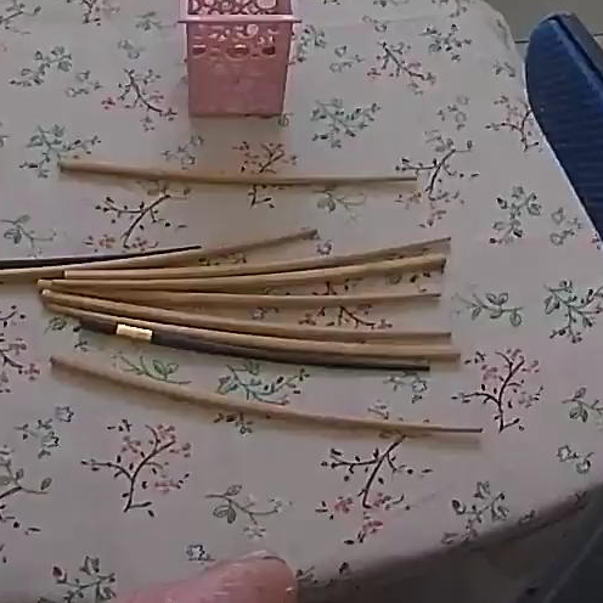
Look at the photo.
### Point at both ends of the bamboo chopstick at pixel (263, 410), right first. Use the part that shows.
(480, 431) and (50, 359)

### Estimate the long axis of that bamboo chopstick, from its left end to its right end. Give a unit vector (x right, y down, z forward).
x=0.98, y=0.18, z=0.03

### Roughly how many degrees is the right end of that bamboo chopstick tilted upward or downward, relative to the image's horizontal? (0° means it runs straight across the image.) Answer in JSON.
{"direction": "down", "degrees": 10}

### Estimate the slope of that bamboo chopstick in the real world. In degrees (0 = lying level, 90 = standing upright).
0°.

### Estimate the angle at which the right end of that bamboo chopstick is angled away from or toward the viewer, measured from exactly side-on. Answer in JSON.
{"direction": "away", "degrees": 1}

